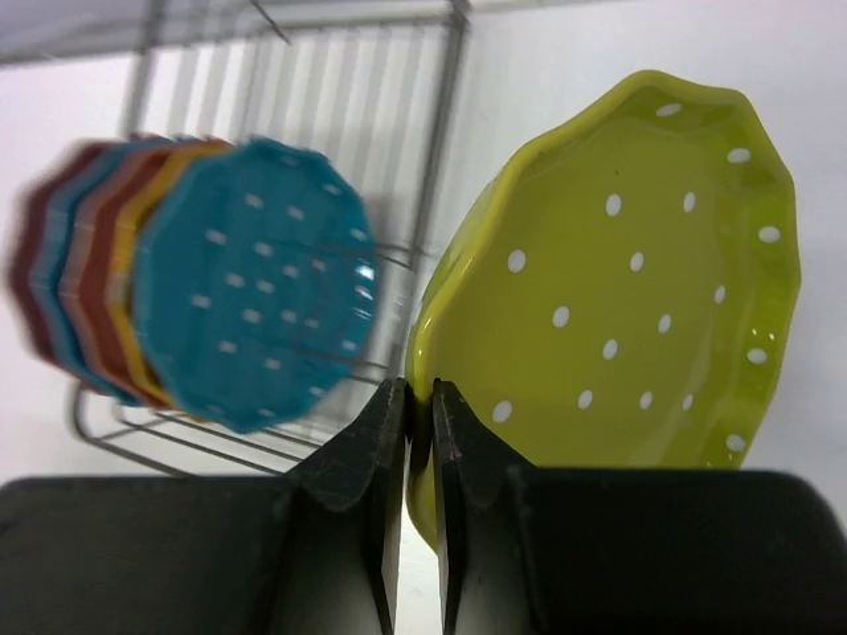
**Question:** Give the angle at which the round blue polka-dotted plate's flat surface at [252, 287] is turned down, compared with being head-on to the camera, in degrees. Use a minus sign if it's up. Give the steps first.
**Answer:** Normal (right, down, forward): (0.79, 0.11, -0.61)
Result: 5

